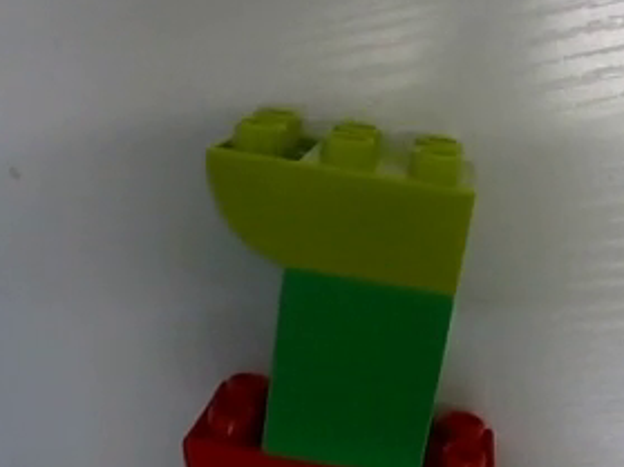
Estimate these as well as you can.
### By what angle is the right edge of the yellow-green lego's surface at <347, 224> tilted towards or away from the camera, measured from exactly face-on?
Towards the camera by 7 degrees.

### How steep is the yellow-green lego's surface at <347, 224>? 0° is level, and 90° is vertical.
2 degrees.

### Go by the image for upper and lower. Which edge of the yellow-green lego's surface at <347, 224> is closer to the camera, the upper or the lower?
The upper edge.

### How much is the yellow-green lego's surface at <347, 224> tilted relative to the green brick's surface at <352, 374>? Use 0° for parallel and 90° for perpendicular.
1 degree.

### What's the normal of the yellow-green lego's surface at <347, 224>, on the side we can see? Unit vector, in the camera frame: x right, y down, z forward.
x=-0.15, y=0.25, z=-0.95

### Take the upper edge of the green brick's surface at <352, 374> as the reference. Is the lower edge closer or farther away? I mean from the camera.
Farther away.

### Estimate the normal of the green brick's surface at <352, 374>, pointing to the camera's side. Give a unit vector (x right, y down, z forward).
x=-0.16, y=0.25, z=-0.96

